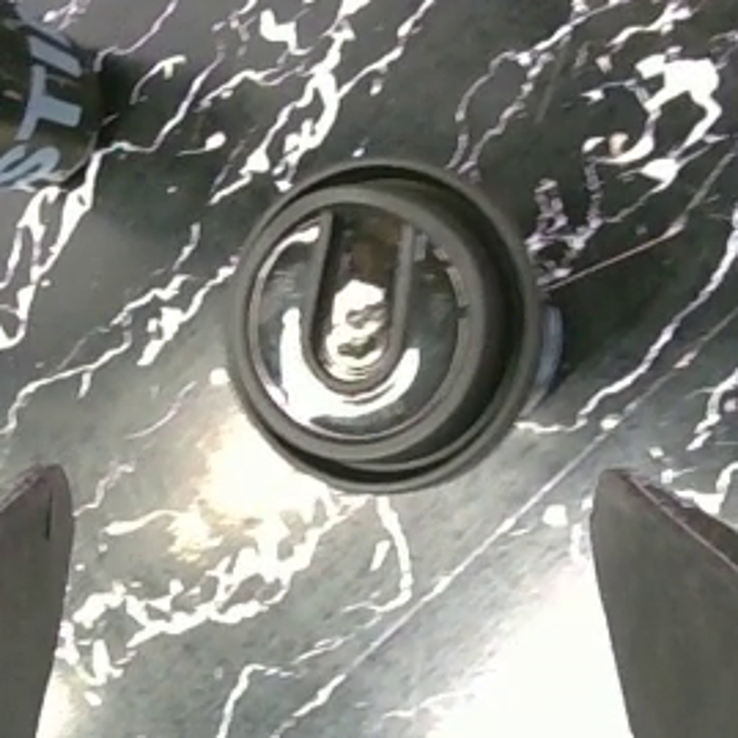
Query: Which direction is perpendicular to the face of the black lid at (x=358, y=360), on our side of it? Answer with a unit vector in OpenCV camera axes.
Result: [-0.42, -0.07, -0.90]
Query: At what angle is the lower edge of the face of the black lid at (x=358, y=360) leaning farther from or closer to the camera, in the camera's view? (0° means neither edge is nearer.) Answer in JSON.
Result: {"direction": "closer", "degrees": 5}
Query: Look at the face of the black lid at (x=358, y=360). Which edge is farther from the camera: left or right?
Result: Left
